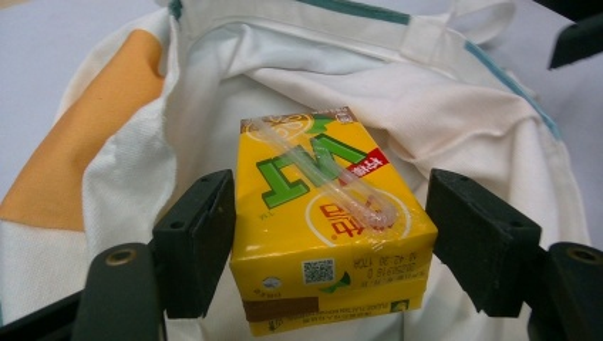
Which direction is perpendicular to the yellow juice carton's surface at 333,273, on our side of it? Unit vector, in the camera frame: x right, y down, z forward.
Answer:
[0.15, 0.40, -0.90]
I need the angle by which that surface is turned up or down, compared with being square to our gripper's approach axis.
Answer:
down by 7 deg
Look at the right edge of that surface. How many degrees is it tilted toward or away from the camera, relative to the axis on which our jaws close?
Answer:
away from the camera by 9 deg
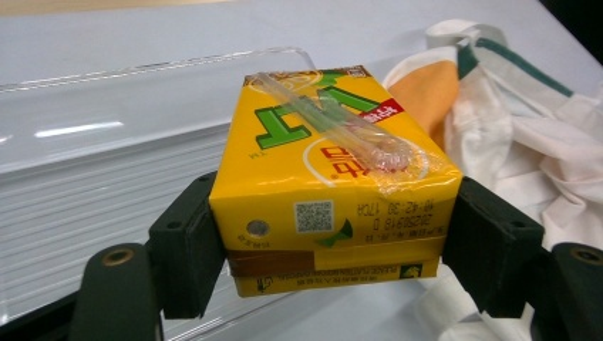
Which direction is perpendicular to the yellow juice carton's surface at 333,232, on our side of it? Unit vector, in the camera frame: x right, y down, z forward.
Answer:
[0.04, 0.45, -0.89]
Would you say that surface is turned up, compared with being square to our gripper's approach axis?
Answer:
no
